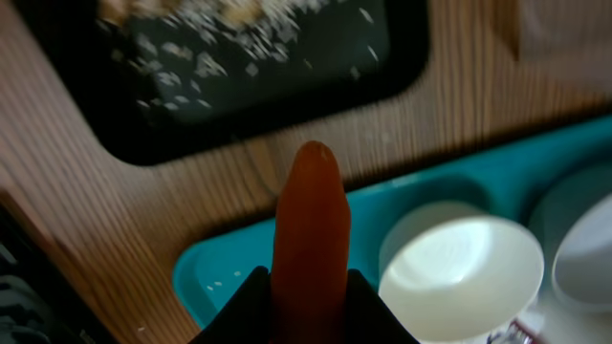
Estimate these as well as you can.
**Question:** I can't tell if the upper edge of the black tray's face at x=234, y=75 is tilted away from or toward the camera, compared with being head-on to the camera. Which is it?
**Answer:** toward

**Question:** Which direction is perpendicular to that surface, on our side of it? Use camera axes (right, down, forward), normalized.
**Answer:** x=0.05, y=0.46, z=-0.89

